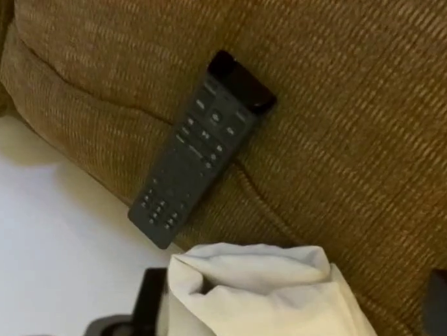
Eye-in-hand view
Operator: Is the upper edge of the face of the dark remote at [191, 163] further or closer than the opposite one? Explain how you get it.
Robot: Normal (right, down, forward): [-0.55, 0.43, -0.72]
Result: closer
